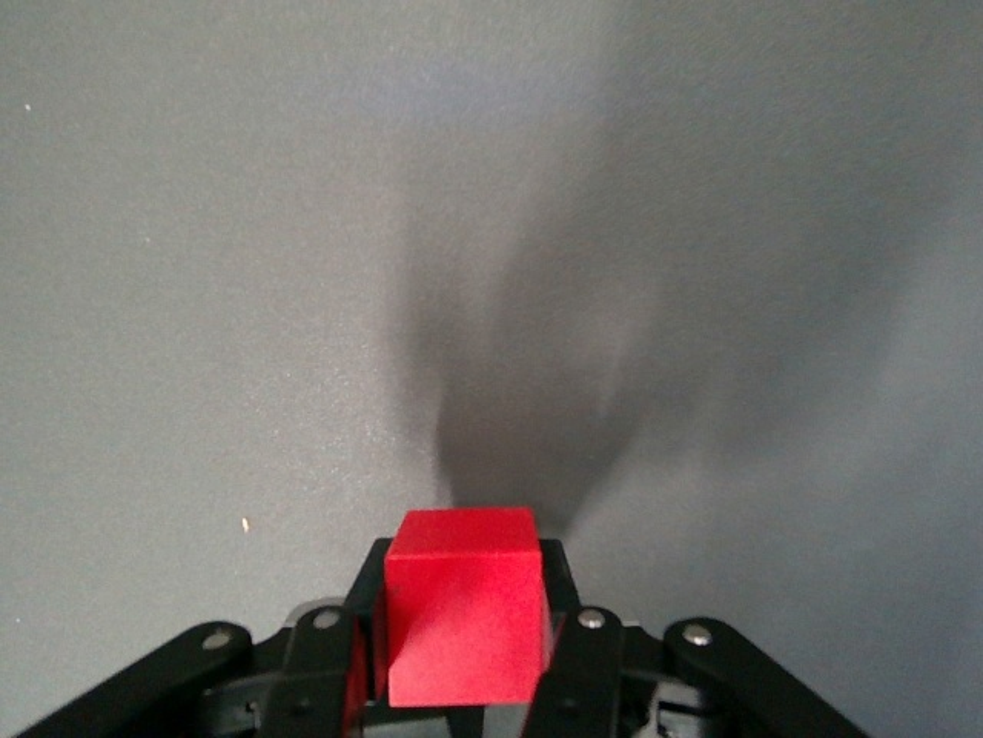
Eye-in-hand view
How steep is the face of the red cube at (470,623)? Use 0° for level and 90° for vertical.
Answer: 13°
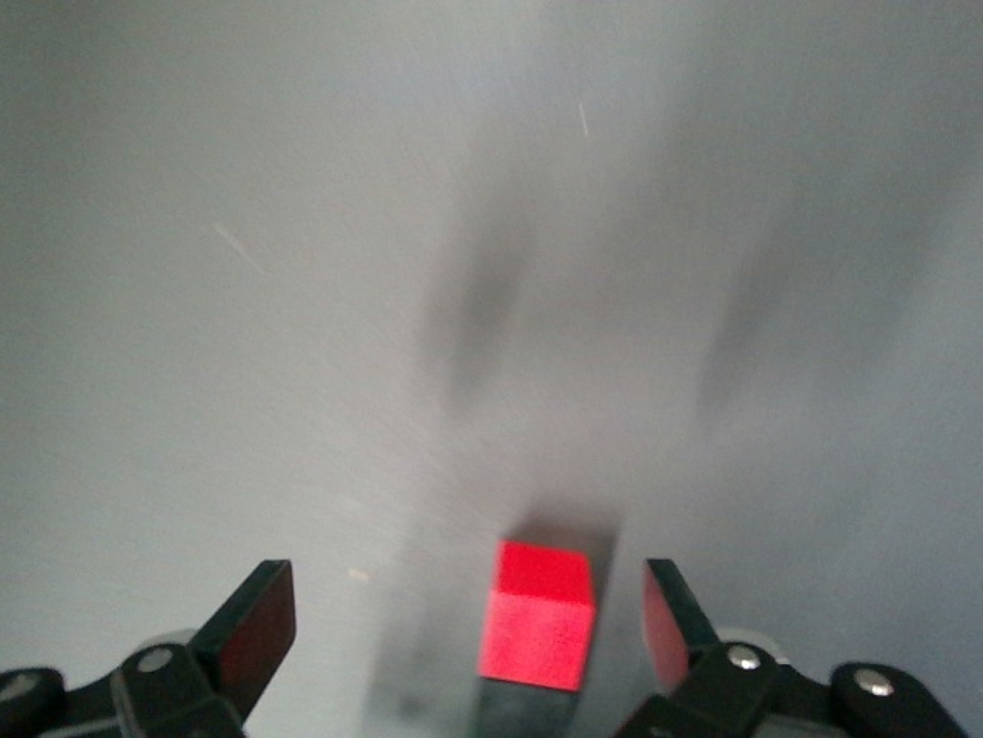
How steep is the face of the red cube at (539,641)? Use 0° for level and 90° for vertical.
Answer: 1°
